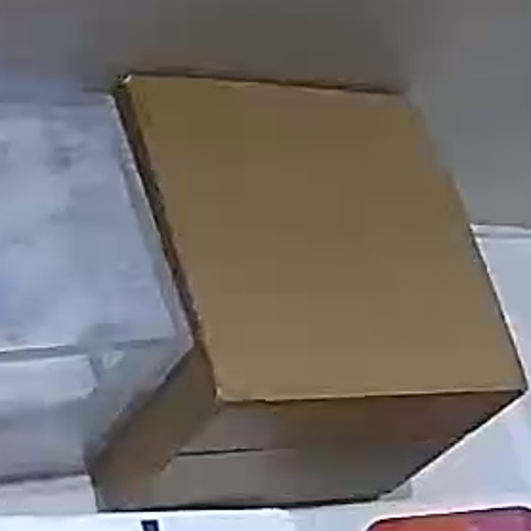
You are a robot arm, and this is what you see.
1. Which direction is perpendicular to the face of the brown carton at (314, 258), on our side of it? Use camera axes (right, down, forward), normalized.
(0.46, -0.44, -0.77)
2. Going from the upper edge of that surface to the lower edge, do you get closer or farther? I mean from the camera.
closer
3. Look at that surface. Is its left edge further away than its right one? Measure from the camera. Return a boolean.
false
